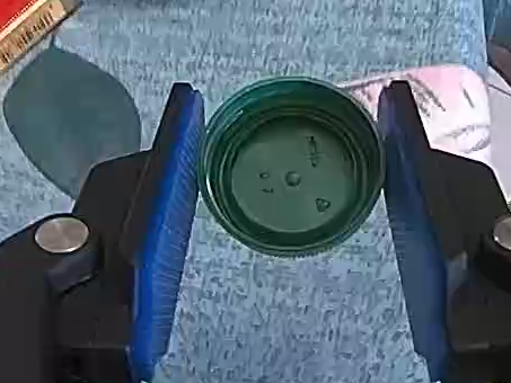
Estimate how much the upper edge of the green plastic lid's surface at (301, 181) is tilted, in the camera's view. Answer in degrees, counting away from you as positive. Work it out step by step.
Normal (right, down, forward): (-0.13, -0.04, -0.99)
Result: 3

